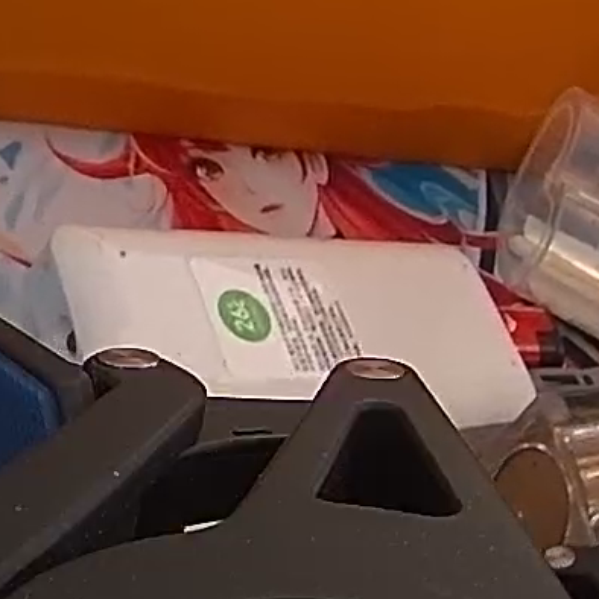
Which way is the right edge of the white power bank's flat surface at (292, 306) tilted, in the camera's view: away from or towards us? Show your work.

Normal (right, down, forward): x=0.54, y=-0.61, z=-0.58
Result: away

